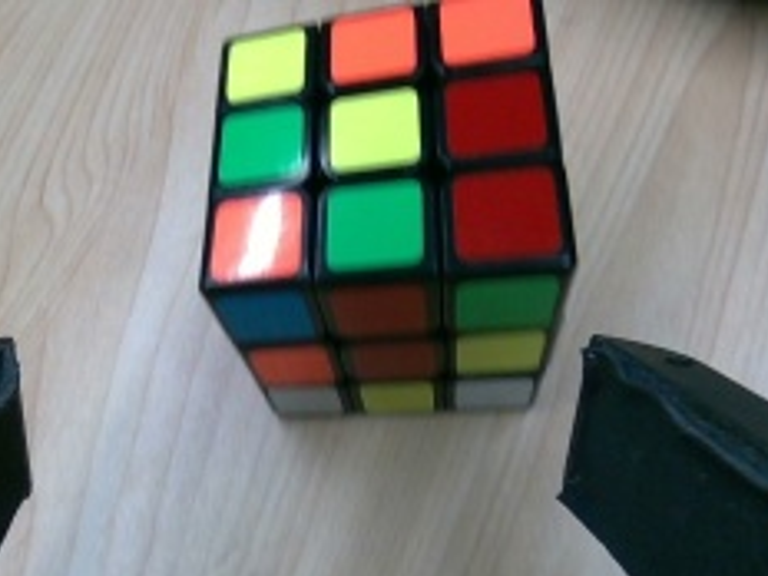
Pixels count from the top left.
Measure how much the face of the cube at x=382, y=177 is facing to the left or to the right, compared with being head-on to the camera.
left by 7°

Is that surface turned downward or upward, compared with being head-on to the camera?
up

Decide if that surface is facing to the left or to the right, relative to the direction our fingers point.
left

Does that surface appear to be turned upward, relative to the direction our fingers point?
yes

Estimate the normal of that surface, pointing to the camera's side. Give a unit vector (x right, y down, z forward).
[-0.09, -0.47, -0.88]

